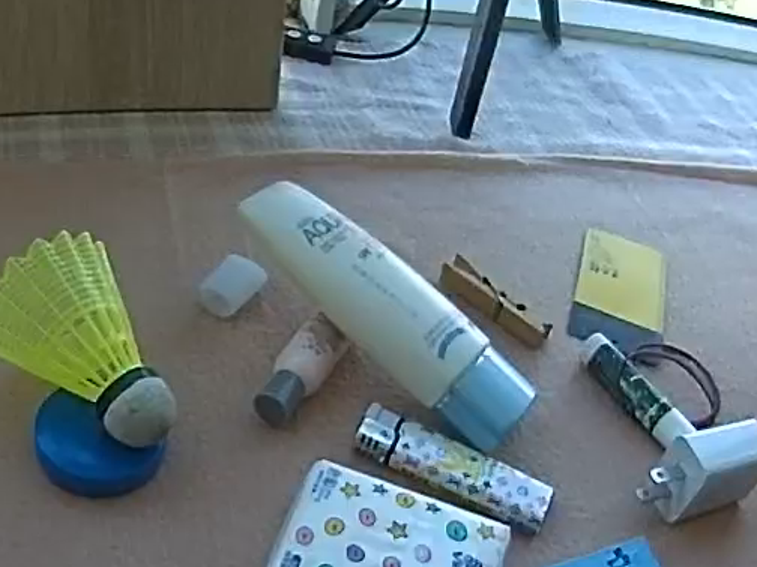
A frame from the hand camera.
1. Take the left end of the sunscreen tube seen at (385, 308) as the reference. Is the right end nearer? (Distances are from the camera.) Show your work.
Ends: right (516, 428); left (250, 191)
Axis, left to right (right, down, forward): [0.74, 0.65, -0.18]
Result: yes
